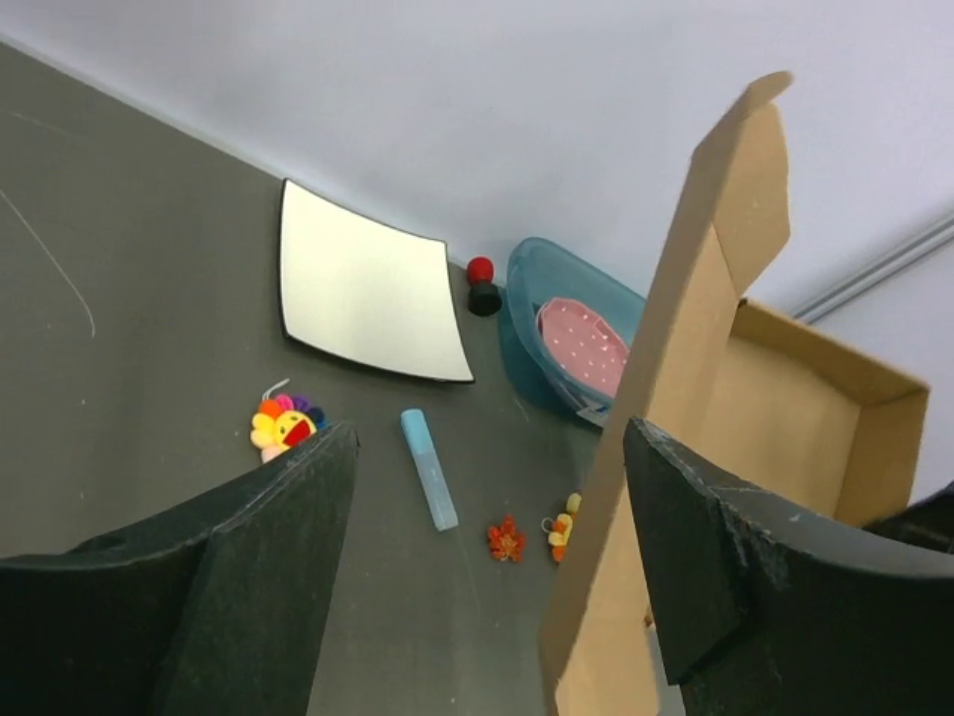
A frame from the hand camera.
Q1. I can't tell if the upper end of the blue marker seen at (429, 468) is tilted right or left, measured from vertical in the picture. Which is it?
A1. left

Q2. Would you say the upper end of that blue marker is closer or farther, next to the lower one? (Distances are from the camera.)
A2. farther

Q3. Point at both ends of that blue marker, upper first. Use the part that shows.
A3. (410, 408) and (448, 529)

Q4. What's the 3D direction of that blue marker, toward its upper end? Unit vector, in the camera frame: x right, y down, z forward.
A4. (-0.32, -0.88, 0.36)

